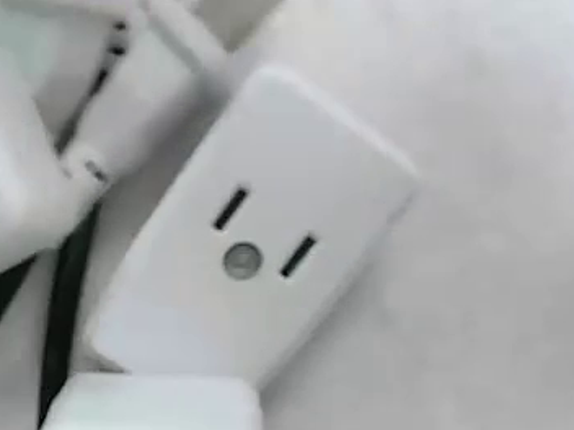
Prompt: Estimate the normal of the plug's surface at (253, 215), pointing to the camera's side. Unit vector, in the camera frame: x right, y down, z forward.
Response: (0.13, 0.13, -0.98)

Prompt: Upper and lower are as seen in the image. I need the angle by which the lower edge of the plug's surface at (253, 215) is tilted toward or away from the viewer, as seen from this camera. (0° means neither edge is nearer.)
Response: Away from the viewer by 7 degrees

